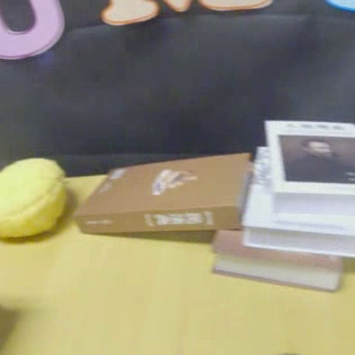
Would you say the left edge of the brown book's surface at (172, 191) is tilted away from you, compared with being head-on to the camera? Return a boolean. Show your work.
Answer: Normal (right, down, forward): [-0.28, -0.86, -0.43]
Result: true
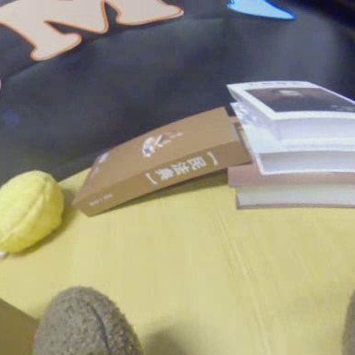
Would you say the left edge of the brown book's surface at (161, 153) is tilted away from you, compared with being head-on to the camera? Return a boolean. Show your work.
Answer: Normal (right, down, forward): [-0.50, -0.74, -0.46]
Result: true
